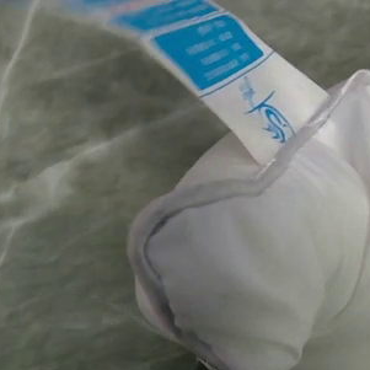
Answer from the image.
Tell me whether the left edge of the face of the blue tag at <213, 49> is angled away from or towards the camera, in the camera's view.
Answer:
Towards.
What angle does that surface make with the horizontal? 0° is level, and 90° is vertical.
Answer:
33°.
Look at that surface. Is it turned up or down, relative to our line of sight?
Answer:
Up.
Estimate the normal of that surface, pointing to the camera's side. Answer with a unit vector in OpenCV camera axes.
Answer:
[0.24, -0.55, -0.80]
